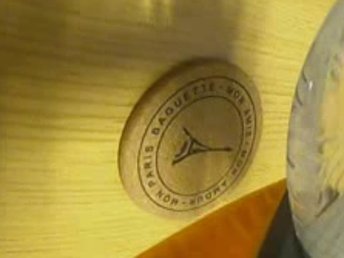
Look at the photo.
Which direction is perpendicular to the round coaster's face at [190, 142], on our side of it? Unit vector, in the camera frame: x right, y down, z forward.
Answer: x=0.63, y=0.30, z=-0.71
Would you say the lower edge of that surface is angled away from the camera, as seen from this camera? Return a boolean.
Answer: True
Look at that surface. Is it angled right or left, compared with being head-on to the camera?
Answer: Right
